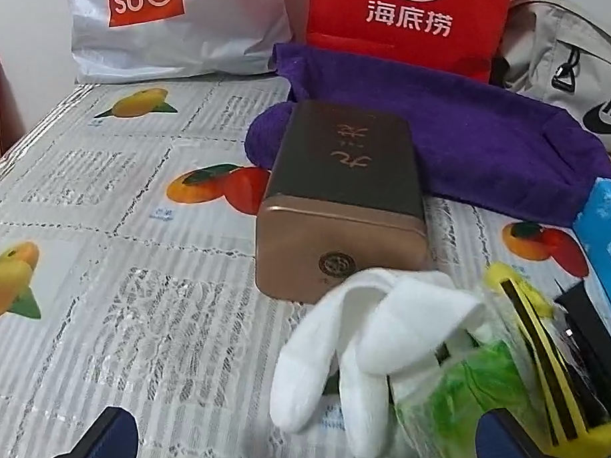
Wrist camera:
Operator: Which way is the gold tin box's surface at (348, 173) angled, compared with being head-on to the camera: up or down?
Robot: up
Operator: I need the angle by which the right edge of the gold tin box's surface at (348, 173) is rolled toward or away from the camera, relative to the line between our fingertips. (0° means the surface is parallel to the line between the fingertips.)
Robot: away from the camera by 4 deg
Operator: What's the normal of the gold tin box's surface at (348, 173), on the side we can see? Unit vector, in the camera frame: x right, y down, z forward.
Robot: x=0.08, y=-0.73, z=-0.68
